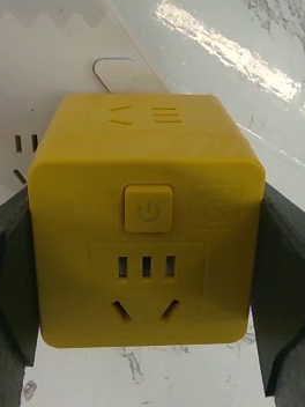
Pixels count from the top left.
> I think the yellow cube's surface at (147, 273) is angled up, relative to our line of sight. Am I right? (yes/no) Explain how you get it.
Normal (right, down, forward): x=0.05, y=0.45, z=-0.89
Result: no
